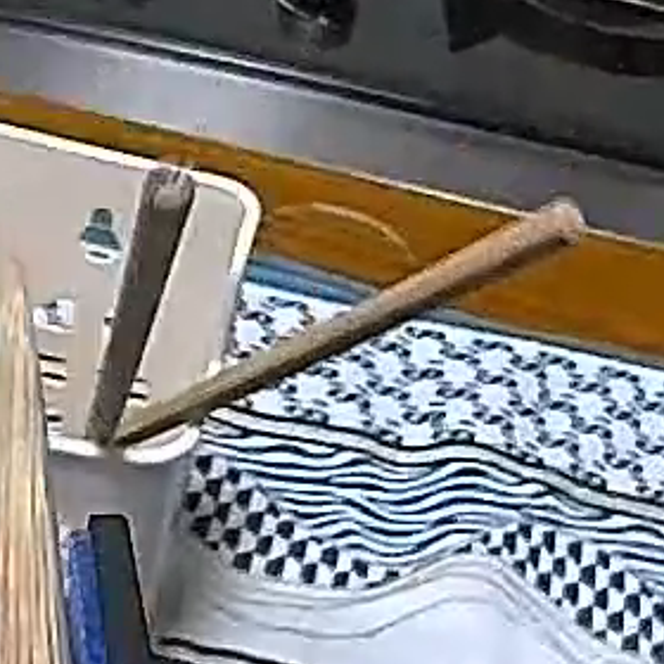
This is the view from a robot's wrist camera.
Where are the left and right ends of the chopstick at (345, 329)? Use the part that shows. (106, 441) and (581, 212)
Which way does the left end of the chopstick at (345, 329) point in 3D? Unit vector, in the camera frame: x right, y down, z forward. (-0.64, 0.31, 0.70)
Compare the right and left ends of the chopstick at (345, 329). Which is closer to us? The right end.
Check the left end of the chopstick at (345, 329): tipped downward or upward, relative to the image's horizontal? Downward.
